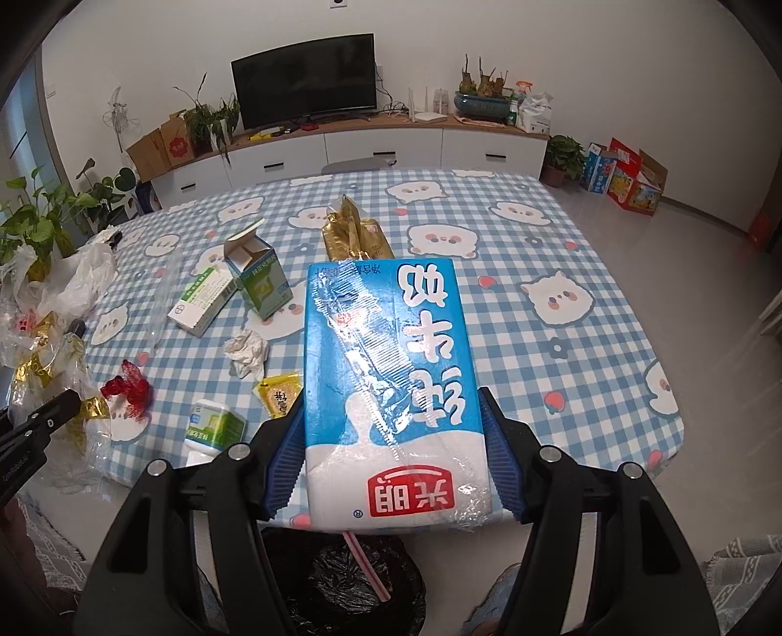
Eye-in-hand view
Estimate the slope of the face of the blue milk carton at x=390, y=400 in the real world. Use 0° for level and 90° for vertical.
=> 13°
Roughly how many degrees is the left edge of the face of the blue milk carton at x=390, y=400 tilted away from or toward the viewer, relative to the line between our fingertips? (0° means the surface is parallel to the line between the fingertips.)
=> 3° toward the viewer
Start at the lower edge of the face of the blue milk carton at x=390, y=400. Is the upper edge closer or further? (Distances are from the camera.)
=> Further
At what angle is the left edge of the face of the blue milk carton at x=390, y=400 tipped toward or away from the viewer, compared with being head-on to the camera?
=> 1° toward the viewer
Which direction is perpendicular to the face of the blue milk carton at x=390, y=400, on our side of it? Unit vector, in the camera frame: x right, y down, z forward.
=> x=0.03, y=-0.44, z=-0.90
